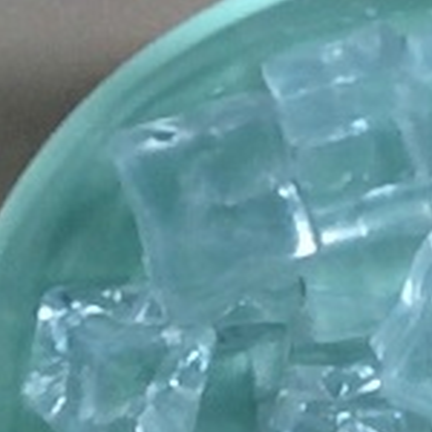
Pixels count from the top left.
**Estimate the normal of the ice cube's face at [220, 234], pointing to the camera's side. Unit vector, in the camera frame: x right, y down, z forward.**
x=0.08, y=0.49, z=-0.87

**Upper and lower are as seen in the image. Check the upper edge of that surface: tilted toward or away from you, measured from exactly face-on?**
Toward me.

